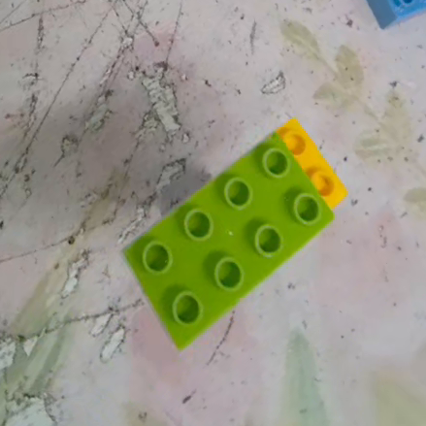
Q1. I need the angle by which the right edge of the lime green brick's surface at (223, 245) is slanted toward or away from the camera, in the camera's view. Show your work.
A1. Normal (right, down, forward): [0.15, -0.08, -0.99]
Result: Away by 9°

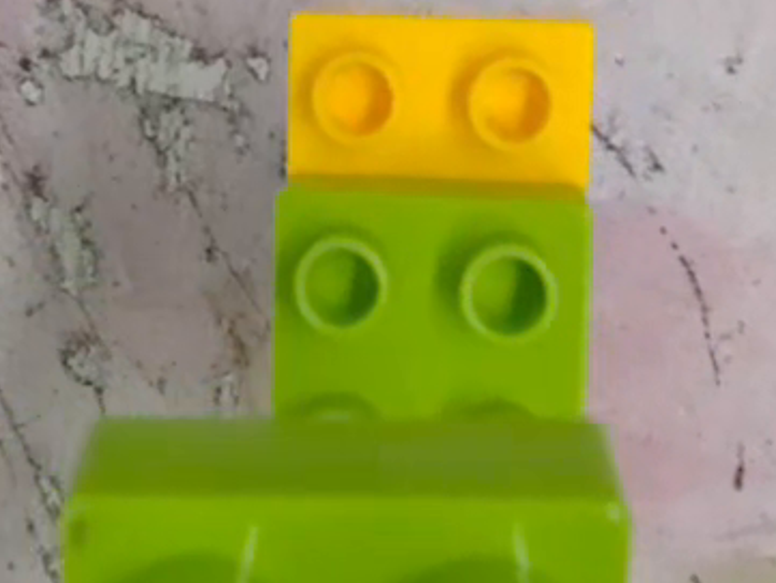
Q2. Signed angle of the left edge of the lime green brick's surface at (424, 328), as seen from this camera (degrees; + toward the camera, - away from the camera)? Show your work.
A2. Normal (right, down, forward): [0.07, 0.25, -0.97]
Result: 6

